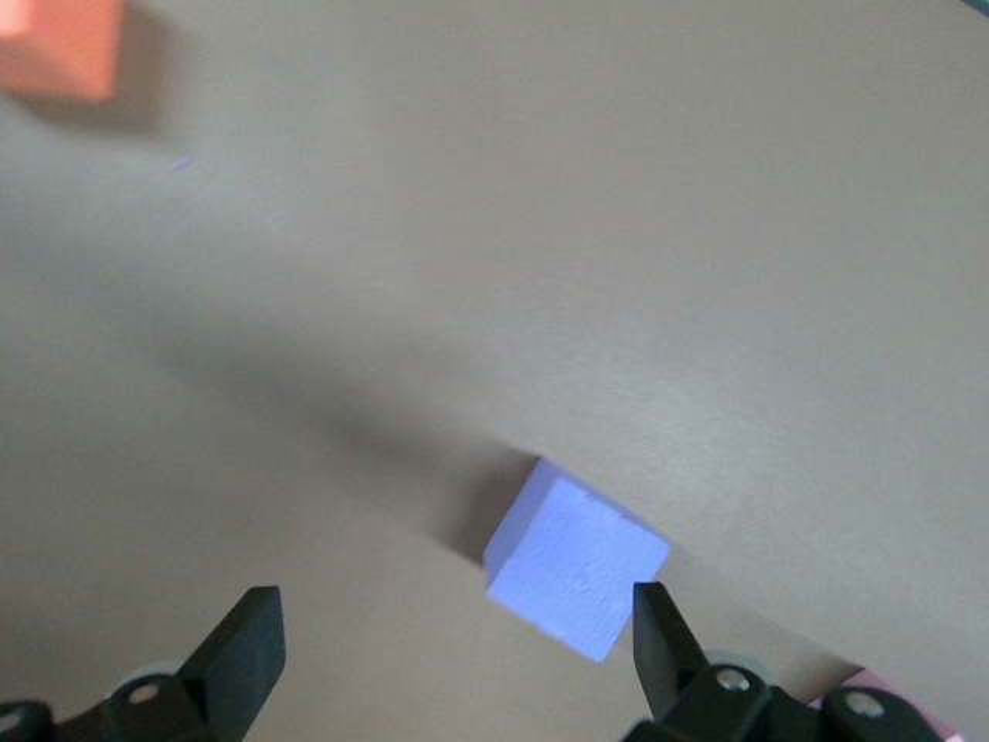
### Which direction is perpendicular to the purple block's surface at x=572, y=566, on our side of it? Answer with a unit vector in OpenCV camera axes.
x=0.02, y=0.00, z=-1.00

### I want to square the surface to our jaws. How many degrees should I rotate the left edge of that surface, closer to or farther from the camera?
Turn it farther from the camera by 1 degree

